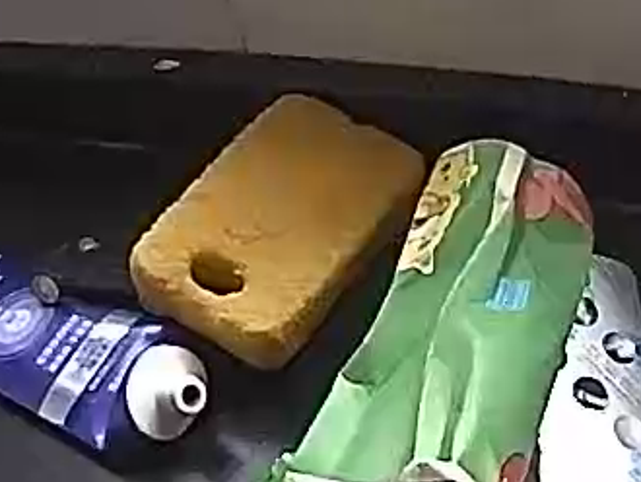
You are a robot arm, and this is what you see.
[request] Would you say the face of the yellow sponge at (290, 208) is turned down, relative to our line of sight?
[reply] no
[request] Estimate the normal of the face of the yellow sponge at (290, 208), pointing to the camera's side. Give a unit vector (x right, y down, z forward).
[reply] [0.06, -0.65, -0.76]
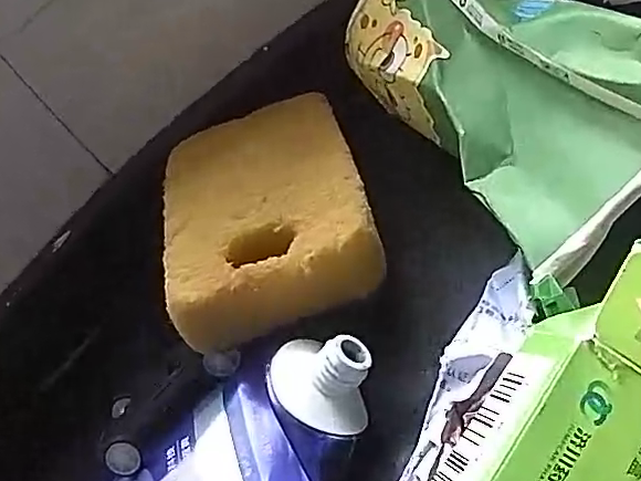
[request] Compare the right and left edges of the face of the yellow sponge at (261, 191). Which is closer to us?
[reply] right
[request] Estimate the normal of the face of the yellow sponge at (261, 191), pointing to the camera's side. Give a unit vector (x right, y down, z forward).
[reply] [-0.30, -0.75, -0.59]
